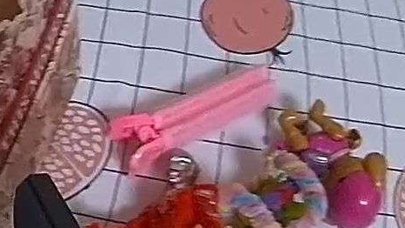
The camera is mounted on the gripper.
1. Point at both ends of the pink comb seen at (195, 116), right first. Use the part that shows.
(273, 77) and (116, 151)
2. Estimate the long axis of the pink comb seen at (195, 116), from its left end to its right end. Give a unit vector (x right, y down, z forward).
(0.85, -0.36, 0.38)
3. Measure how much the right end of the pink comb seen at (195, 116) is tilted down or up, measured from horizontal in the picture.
25 degrees up
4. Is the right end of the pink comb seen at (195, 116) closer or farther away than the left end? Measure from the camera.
farther away
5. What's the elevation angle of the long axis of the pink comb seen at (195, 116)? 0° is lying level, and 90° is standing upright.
1 degree
